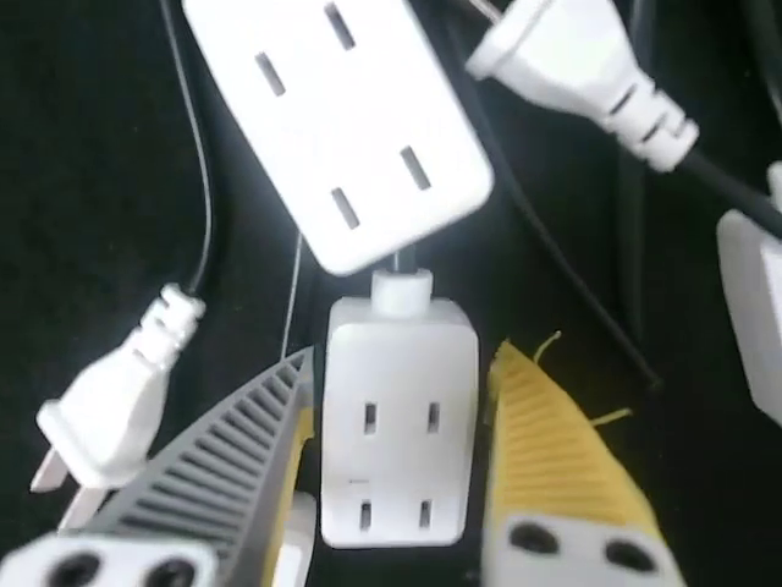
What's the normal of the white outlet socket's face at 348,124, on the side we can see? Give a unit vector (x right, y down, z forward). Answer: (-0.04, 0.33, -0.94)
